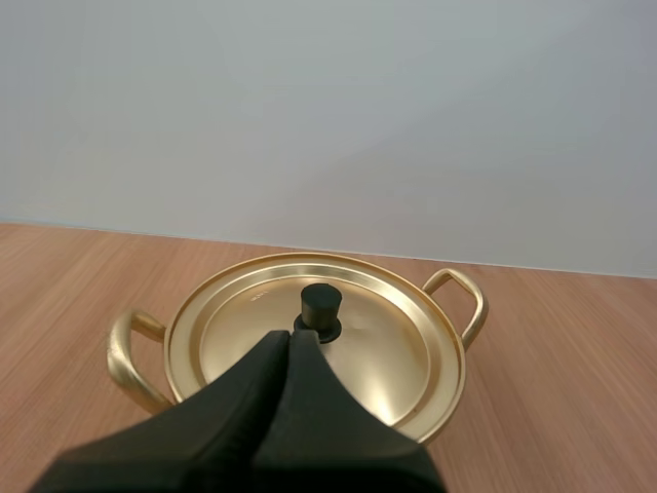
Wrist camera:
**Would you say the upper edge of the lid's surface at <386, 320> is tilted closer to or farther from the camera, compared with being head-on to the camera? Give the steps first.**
Normal (right, down, forward): (0.11, -0.87, -0.48)
Result: Farther from the camera

